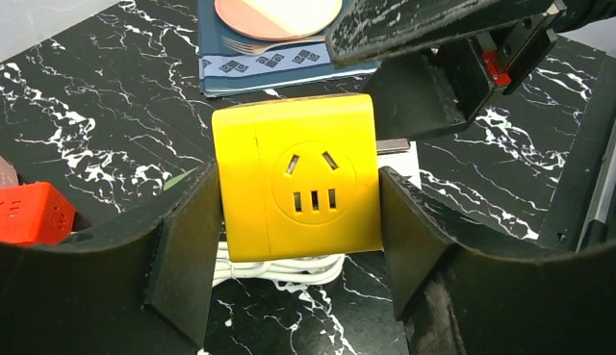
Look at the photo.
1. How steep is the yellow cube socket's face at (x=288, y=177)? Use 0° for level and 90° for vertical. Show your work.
Normal (right, down, forward): x=0.01, y=0.27, z=-0.96
Up: x=0.02, y=-0.52, z=-0.86
Result: 47°.
